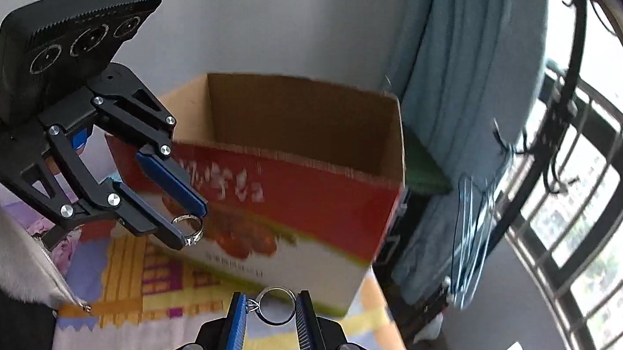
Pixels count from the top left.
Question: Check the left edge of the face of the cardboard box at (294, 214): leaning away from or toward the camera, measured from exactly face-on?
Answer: away

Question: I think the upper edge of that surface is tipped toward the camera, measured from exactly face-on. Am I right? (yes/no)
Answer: yes

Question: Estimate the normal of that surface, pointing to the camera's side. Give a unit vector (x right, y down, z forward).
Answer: (-0.26, 0.54, -0.80)

